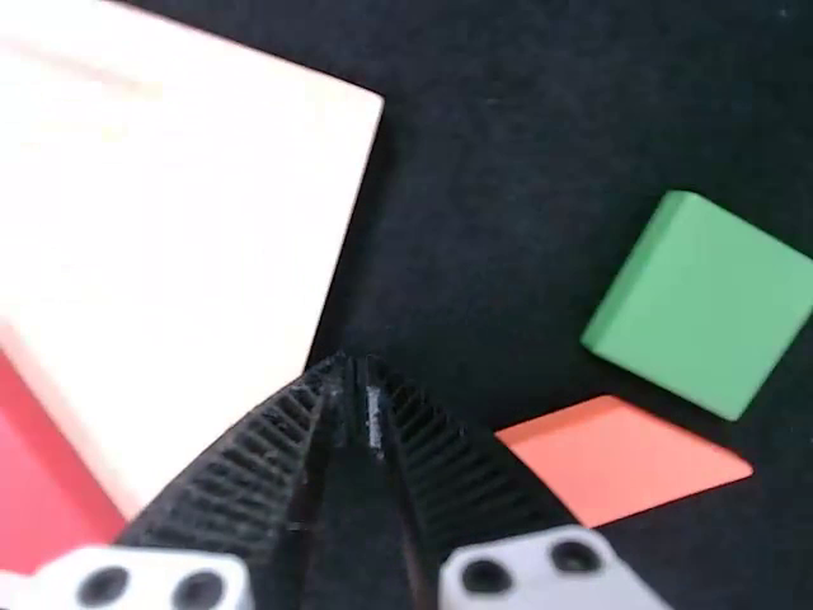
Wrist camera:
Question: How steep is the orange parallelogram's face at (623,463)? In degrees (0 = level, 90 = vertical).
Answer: 2°.

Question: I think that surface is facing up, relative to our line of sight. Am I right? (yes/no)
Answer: No.

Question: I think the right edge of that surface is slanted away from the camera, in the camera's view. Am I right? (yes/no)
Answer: Yes.

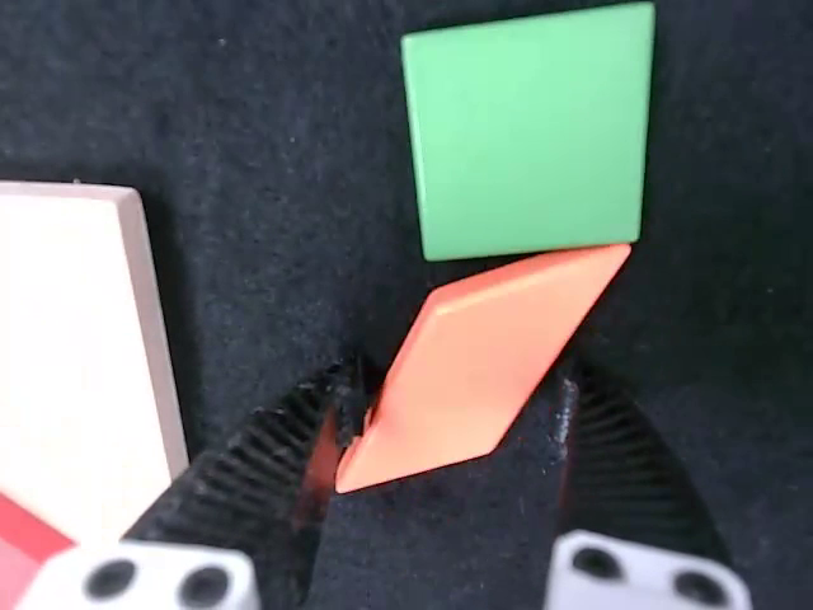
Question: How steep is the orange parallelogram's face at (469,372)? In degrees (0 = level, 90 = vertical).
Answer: 6°.

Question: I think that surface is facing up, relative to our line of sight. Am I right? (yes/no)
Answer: No.

